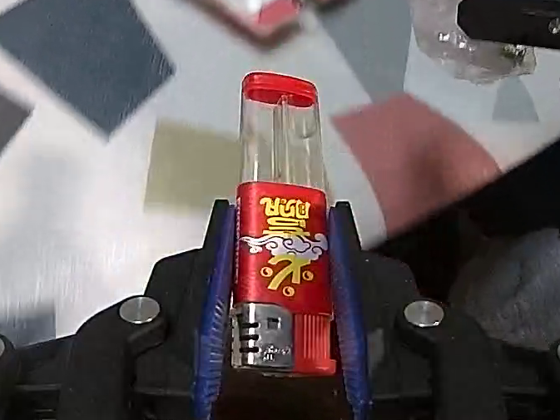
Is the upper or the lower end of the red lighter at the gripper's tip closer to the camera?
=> the lower end
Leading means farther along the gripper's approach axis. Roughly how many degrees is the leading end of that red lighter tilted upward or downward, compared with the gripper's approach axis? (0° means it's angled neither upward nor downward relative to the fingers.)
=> upward by 28 degrees
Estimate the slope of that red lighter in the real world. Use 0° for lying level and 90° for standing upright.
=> 0 degrees
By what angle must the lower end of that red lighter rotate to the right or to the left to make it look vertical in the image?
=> turn it to the left by 1 degree
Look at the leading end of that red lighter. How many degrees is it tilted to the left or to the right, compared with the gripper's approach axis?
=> 0 degrees
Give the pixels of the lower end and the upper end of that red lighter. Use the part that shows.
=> 283,375 and 280,72
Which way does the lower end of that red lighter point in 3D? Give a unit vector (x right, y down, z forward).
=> x=0.01, y=0.84, z=-0.54
